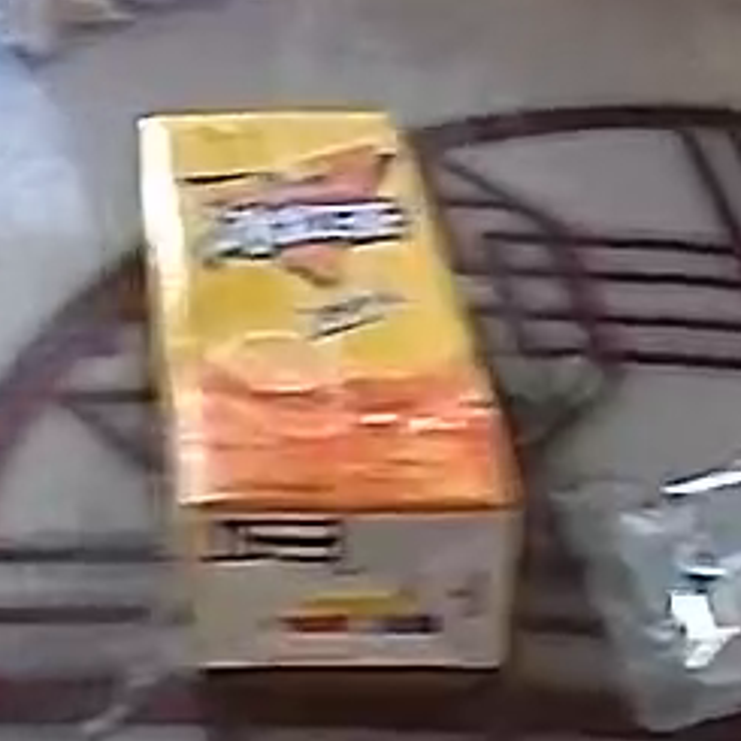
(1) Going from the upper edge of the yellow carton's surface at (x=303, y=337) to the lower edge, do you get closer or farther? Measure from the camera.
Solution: closer
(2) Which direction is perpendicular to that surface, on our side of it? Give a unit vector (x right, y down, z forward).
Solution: (0.04, -0.80, -0.60)
